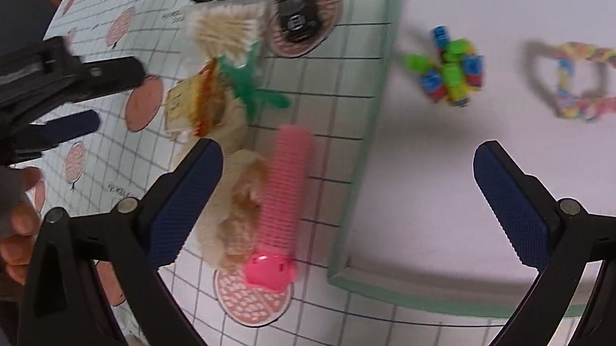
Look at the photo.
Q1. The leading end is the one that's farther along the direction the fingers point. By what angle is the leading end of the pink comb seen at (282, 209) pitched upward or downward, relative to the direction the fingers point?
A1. 44° up

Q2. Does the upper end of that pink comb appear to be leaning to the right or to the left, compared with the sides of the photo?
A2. right

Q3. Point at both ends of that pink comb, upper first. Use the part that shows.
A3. (297, 125) and (269, 292)

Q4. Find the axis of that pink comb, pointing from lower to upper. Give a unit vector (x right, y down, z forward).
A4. [0.17, -0.98, 0.12]

